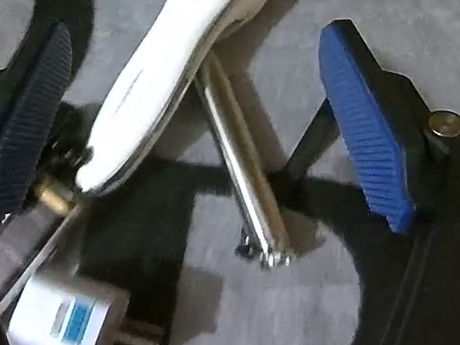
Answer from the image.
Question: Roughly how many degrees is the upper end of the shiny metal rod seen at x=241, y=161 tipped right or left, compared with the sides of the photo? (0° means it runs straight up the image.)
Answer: 19 degrees left

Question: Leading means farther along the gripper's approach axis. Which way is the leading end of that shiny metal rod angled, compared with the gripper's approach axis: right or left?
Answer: left

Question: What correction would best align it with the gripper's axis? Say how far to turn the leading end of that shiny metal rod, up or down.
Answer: turn it 22 degrees down

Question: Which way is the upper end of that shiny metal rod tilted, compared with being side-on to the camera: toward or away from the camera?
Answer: away

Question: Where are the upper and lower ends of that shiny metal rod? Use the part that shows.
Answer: x=205, y=53 and x=278, y=266

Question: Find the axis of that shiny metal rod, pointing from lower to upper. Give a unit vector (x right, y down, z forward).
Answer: (-0.28, -0.89, 0.35)

